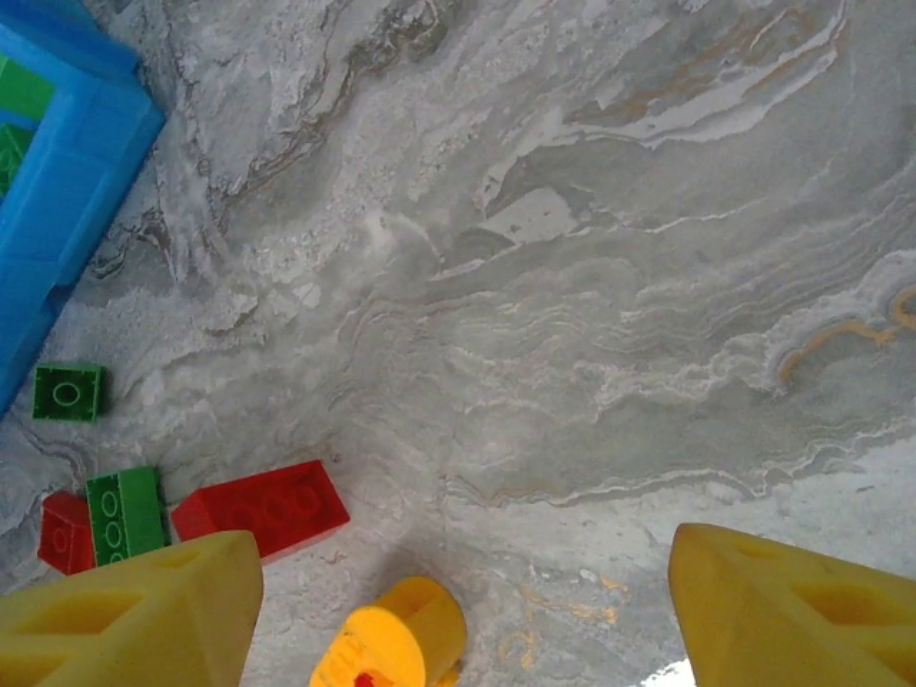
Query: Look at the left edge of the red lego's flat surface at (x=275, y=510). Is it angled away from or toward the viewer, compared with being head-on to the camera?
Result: toward
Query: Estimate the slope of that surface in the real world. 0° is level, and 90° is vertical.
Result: 90°
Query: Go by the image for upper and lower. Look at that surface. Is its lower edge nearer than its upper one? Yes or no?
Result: yes
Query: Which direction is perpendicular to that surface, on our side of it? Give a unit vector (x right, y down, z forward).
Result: [0.72, -0.59, -0.37]
